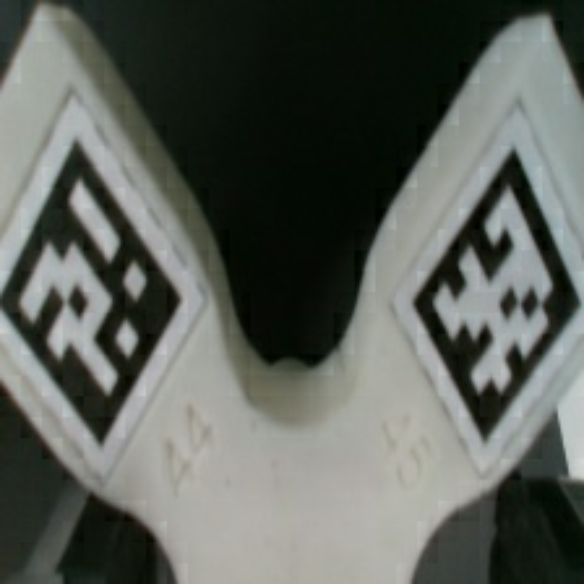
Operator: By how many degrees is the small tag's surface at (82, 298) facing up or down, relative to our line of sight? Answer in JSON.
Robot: {"direction": "down", "degrees": 17}
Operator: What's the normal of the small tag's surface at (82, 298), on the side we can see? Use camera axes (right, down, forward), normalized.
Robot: [0.02, 0.26, -0.97]
